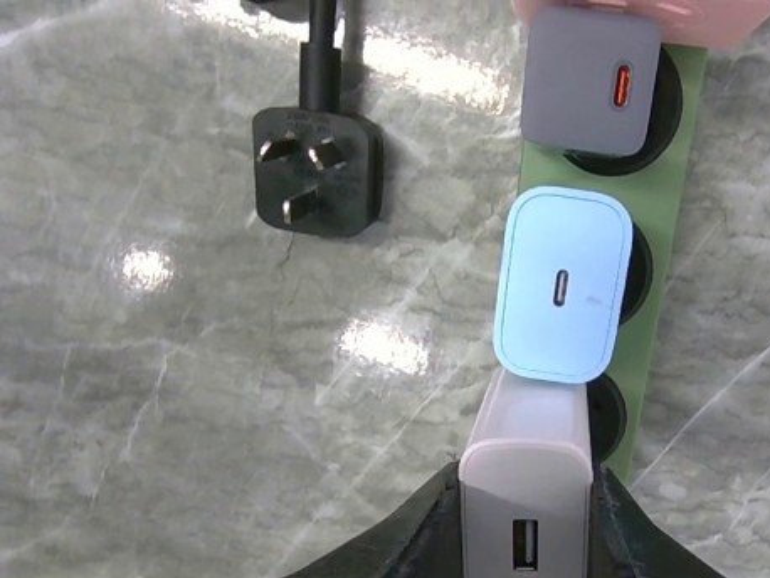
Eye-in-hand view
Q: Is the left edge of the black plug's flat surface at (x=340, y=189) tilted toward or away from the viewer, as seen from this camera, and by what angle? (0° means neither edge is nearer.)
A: Away by 15°.
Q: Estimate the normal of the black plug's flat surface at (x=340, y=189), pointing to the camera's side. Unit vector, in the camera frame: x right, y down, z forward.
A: (-0.20, 0.27, -0.94)
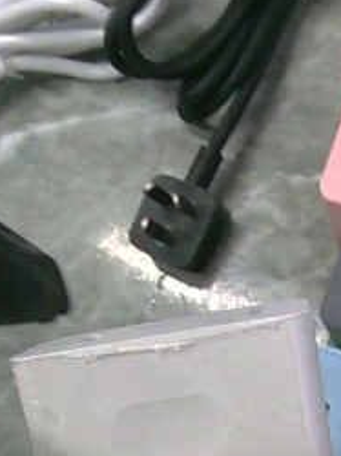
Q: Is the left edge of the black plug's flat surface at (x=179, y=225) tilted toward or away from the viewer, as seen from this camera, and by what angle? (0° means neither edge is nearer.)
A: Away by 22°.
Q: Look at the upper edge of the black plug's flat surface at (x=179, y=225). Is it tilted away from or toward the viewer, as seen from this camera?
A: Away.
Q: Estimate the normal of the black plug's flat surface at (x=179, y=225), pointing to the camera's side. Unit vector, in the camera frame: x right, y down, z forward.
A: (-0.37, -0.22, -0.90)
